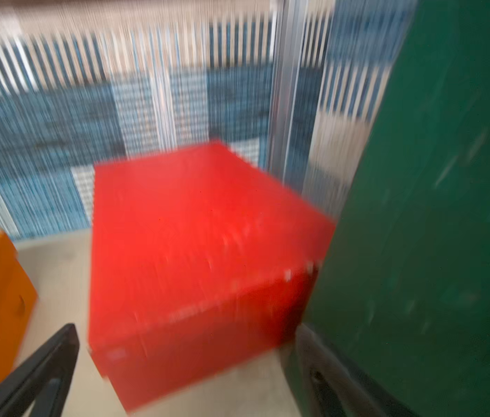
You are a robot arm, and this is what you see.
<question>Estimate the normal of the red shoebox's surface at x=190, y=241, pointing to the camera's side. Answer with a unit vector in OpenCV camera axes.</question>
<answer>[0.05, -0.84, -0.54]</answer>
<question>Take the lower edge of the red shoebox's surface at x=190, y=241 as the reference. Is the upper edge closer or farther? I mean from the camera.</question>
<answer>Farther.</answer>
